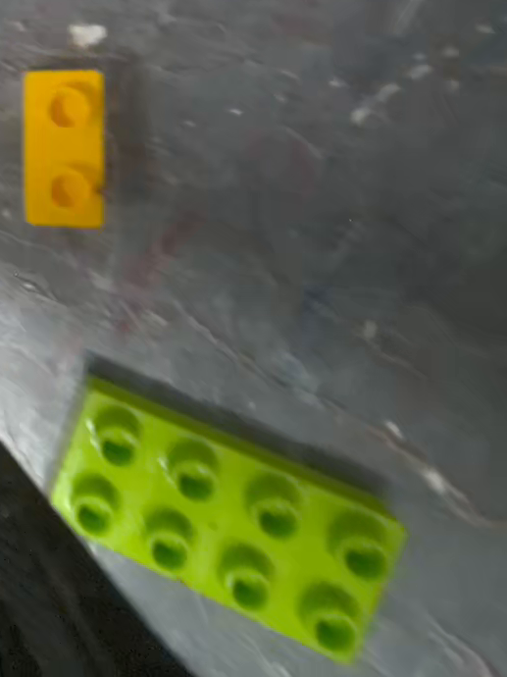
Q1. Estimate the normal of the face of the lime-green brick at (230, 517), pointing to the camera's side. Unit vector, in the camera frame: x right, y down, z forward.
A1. [0.30, 0.25, -0.92]

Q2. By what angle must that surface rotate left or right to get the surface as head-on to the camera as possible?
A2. turn it left by 15 deg

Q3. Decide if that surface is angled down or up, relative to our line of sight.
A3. down

